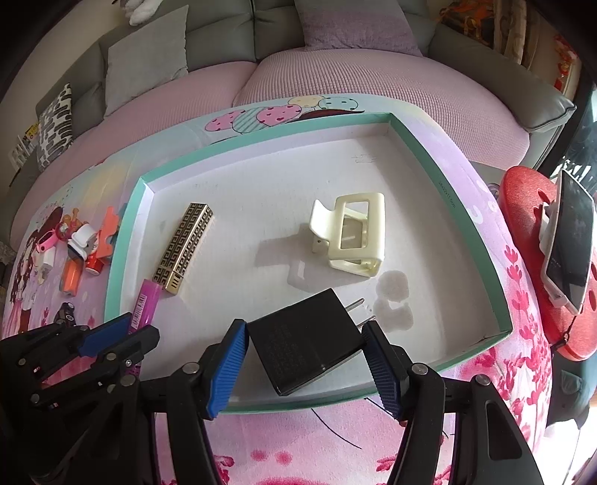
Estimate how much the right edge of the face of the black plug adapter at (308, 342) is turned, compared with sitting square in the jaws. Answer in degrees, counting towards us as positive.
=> 6
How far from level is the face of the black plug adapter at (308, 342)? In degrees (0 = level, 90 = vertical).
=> 6 degrees.
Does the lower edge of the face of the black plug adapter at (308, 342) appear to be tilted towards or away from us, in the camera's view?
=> Towards.
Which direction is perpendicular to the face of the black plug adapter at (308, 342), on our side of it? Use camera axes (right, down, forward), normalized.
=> (-0.11, -0.58, -0.81)
